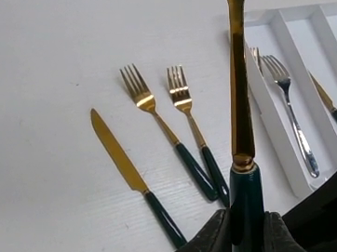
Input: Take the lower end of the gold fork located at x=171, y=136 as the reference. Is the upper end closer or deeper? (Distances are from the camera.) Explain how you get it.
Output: Ends: upper x=122, y=67; lower x=215, y=199
Axis, lower to upper (right, down, forward): [-0.54, -0.80, 0.26]
Result: deeper
